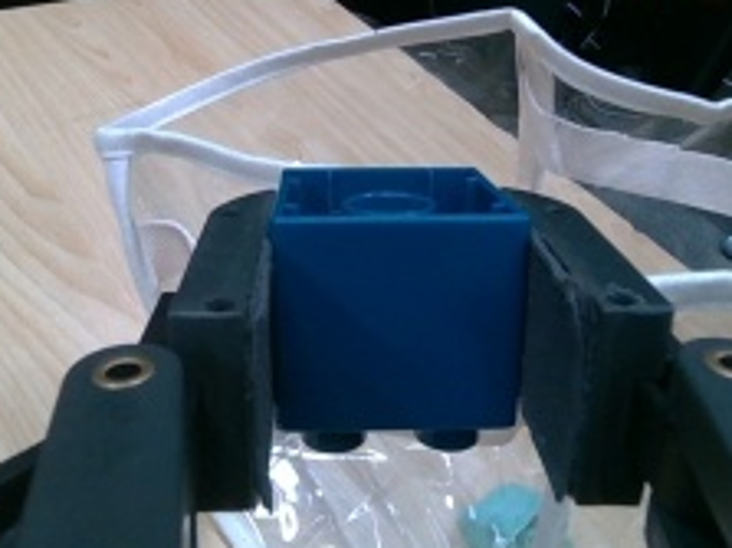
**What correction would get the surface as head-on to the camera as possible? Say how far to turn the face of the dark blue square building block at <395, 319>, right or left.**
turn it 5 deg left

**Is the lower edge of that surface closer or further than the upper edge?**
further

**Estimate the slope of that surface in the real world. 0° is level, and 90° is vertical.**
62 deg

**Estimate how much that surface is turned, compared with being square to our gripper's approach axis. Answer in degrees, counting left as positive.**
0

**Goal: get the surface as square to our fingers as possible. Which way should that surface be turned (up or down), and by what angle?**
turn it 6 deg down

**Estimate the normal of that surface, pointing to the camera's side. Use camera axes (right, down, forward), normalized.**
[0.05, 0.31, -0.95]

